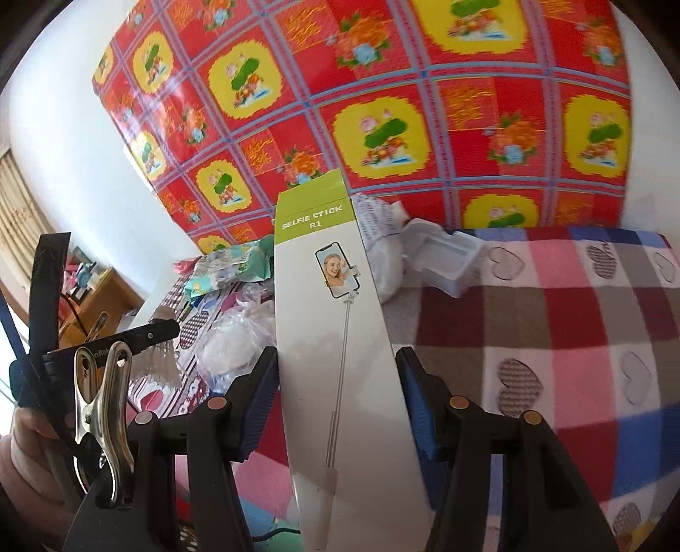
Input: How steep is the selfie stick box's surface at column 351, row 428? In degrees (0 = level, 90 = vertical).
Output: 9°
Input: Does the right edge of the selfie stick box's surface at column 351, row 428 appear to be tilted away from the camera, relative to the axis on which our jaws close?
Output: no
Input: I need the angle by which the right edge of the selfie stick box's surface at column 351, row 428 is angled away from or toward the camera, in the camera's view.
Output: 13° toward
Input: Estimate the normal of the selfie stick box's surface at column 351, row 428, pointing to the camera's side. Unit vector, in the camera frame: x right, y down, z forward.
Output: x=-0.26, y=-0.62, z=-0.74
